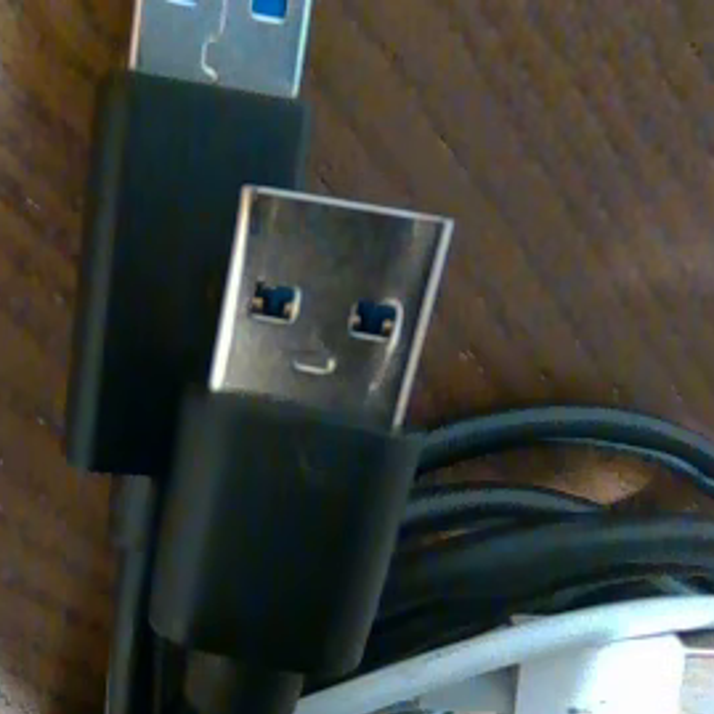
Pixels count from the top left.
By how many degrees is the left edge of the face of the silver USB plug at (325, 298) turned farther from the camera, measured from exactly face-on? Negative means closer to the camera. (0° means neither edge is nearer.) -10
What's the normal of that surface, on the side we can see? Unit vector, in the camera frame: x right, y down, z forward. x=0.21, y=0.11, z=-0.97
